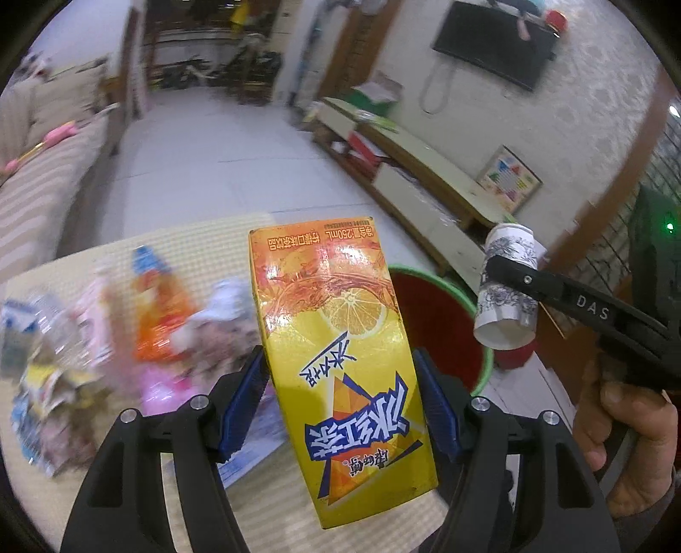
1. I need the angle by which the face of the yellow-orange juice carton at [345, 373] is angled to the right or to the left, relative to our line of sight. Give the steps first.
Normal (right, down, forward): x=0.21, y=-0.33, z=-0.92
Result: Right by 13°.
